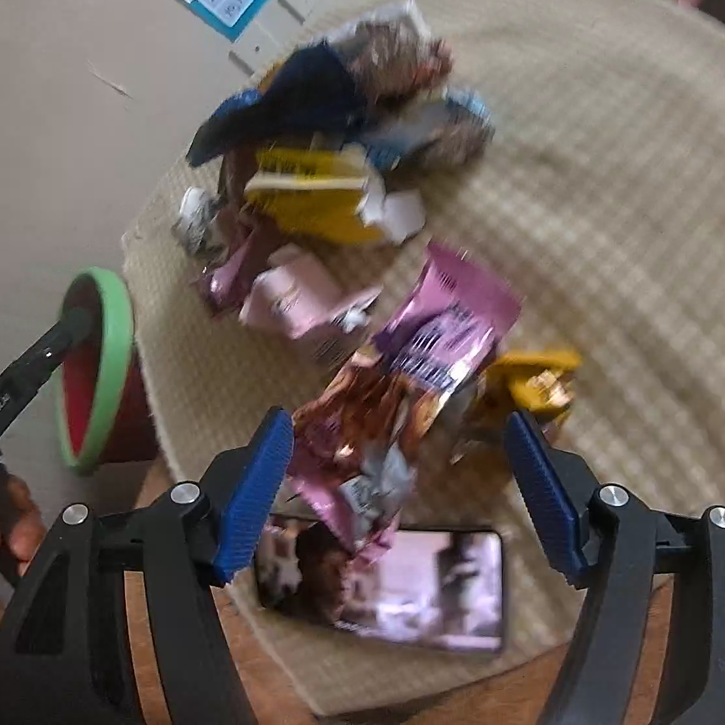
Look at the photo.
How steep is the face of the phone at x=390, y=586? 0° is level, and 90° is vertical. 2 degrees.
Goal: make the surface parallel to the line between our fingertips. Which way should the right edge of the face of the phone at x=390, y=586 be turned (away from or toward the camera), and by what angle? Turn it 25 degrees away from the camera.
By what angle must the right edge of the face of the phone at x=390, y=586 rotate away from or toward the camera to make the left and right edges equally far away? Turn it 28 degrees away from the camera.
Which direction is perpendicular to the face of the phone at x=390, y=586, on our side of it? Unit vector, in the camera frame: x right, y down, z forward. [-0.50, -0.16, -0.85]
